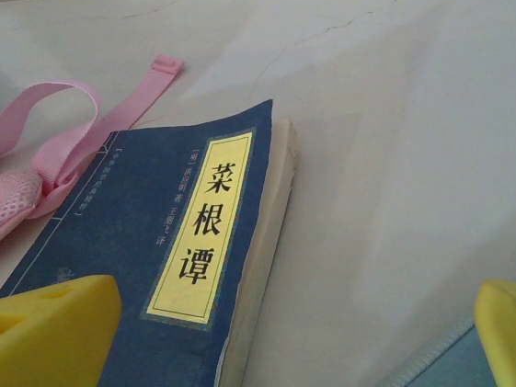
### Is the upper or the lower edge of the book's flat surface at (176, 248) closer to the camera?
Lower.

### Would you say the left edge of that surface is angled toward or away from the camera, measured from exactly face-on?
Away.

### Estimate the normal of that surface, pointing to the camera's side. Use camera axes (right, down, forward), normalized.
(-0.38, -0.50, -0.78)

